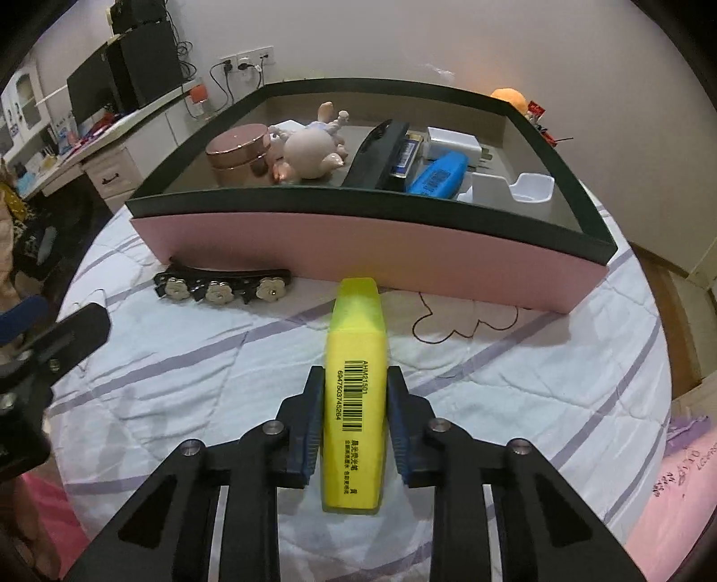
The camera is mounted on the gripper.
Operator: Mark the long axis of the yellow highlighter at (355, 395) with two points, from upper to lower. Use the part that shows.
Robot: (357, 277) and (352, 512)
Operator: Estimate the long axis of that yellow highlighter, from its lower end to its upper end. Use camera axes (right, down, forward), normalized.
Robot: [0.01, -0.87, 0.50]
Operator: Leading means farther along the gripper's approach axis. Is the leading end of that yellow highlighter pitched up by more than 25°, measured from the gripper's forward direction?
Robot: yes
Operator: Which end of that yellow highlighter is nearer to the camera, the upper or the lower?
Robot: the lower end
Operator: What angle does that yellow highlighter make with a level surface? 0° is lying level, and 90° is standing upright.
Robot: 6°
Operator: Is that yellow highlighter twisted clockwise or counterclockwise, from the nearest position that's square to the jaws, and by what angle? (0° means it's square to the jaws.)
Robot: clockwise by 1°
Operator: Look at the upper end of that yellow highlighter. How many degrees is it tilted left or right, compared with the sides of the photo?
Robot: right by 1°
